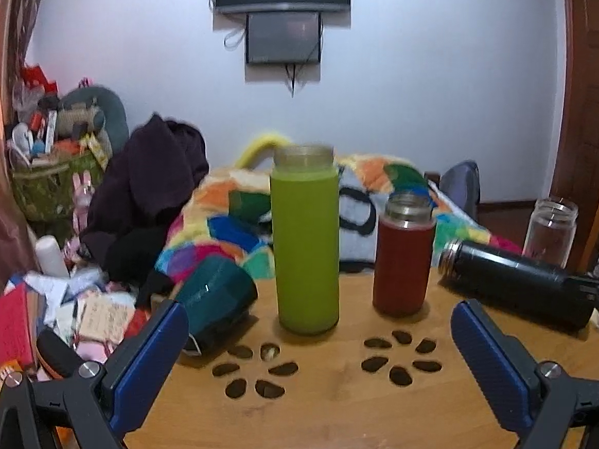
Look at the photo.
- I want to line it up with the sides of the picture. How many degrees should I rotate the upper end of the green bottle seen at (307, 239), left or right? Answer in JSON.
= {"turn": "right", "degrees": 2}
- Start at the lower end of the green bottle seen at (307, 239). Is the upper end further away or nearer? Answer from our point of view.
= Nearer
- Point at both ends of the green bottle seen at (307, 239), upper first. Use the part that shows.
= (304, 144) and (311, 334)
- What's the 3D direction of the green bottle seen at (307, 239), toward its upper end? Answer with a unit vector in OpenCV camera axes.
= x=-0.04, y=-0.93, z=-0.35
